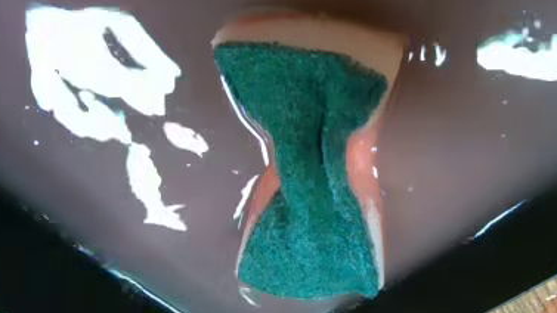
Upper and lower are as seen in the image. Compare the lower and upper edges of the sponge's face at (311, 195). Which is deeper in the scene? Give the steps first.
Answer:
Normal (right, down, forward): (-0.23, 0.42, -0.88)
Result: the lower edge
